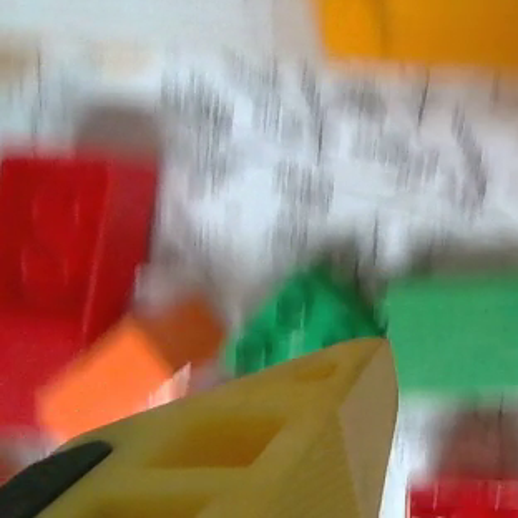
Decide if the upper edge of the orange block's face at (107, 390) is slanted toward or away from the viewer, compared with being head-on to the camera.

Toward

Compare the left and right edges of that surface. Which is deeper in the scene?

Left

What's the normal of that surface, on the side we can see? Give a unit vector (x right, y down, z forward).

[-0.37, 0.19, -0.91]

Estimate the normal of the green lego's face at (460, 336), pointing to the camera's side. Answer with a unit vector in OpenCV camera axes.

[-0.38, 0.12, -0.92]

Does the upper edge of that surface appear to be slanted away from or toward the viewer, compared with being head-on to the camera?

Toward

